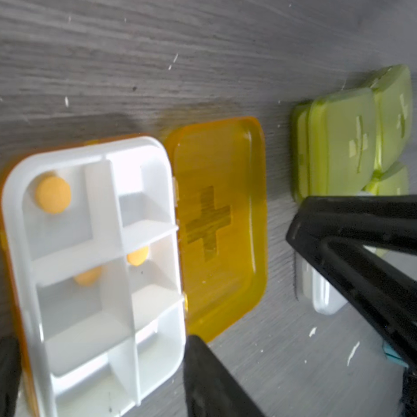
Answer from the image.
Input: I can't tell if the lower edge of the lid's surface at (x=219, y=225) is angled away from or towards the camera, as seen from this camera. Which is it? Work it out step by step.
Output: Normal (right, down, forward): [0.82, 0.12, -0.56]
Result: away
